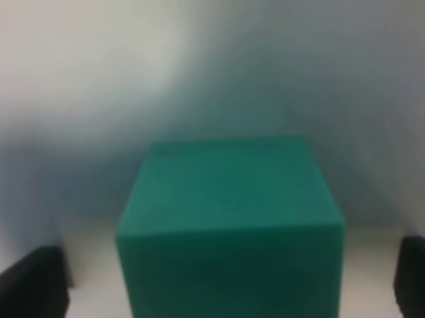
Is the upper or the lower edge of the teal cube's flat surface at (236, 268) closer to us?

The upper edge.

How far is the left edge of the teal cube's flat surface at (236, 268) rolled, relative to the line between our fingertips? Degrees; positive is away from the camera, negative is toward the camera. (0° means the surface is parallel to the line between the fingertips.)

1

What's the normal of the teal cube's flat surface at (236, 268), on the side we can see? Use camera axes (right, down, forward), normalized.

x=-0.01, y=0.36, z=-0.93

